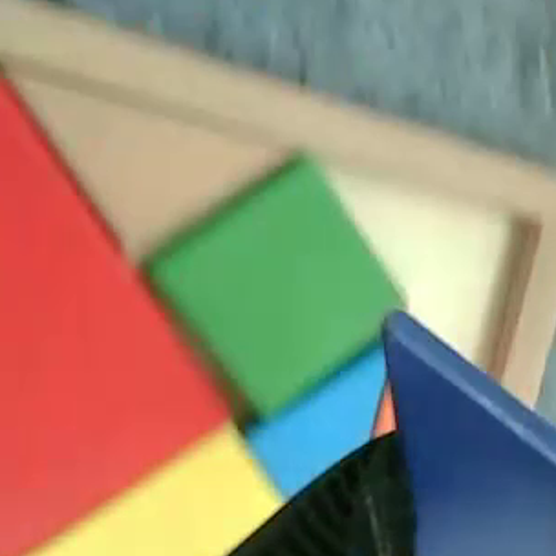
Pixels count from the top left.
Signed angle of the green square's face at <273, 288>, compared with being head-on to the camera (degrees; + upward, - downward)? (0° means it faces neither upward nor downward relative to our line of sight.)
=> -7
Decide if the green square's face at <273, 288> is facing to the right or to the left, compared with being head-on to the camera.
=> right
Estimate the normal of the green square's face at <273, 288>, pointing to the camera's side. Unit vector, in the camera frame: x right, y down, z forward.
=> [0.15, 0.10, -0.98]
